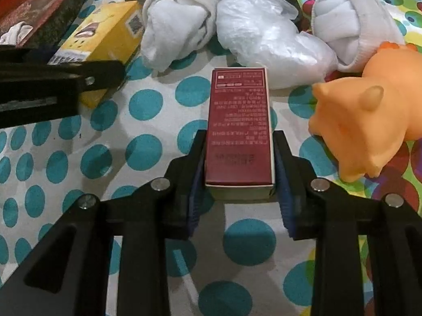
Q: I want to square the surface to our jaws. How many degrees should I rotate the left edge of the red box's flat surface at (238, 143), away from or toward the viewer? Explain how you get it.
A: Normal (right, down, forward): [-0.11, -0.35, -0.93]
Line between the fingertips: [0.99, 0.02, -0.11]
Result: turn it 1 degree toward the viewer
